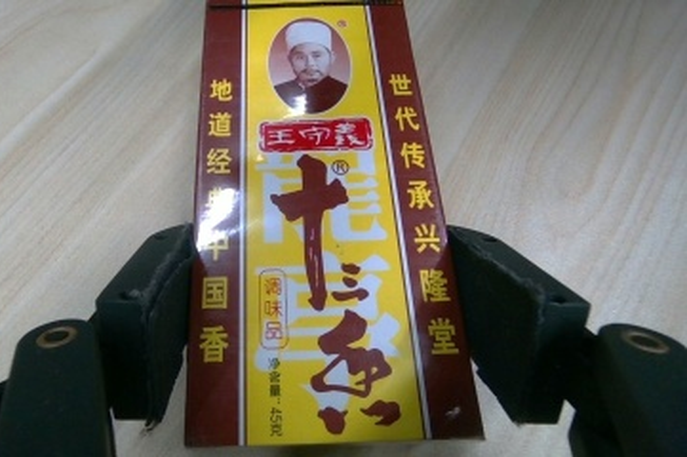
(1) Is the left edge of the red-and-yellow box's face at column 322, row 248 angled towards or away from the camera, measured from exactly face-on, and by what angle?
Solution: towards by 4 degrees
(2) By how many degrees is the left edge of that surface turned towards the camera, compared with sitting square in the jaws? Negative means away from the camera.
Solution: -1
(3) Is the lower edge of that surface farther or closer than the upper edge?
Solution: closer
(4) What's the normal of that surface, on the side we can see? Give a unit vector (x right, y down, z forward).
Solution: (0.12, -0.34, -0.93)
